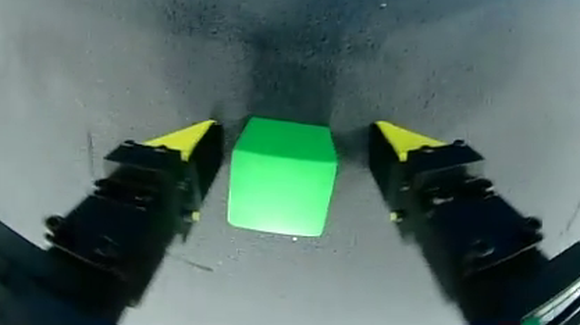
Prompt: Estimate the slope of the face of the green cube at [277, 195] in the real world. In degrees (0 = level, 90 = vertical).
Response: 0°

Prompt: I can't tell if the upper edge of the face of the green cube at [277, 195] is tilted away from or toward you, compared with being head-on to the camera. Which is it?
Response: Toward

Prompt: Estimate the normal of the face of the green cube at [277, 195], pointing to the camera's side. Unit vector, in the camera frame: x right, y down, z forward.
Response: [-0.06, 0.48, -0.88]

